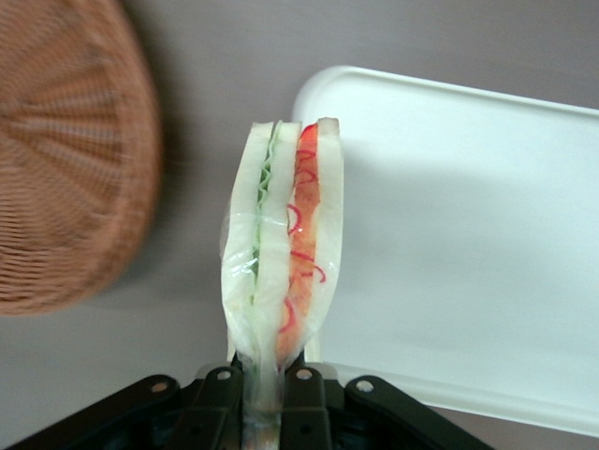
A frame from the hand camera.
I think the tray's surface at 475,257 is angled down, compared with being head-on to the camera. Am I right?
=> yes
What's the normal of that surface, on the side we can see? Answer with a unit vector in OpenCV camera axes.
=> [-0.09, 0.33, -0.94]
